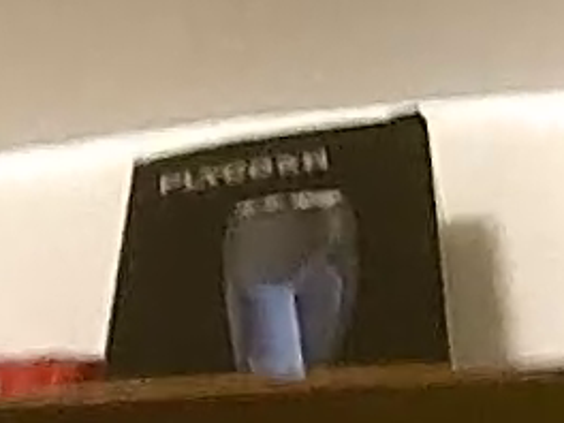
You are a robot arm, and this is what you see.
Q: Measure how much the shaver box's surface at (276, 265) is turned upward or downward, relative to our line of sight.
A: Up by 51 degrees
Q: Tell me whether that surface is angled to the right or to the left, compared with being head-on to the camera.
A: Left
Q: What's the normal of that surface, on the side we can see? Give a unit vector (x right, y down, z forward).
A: [-0.19, -0.78, -0.59]
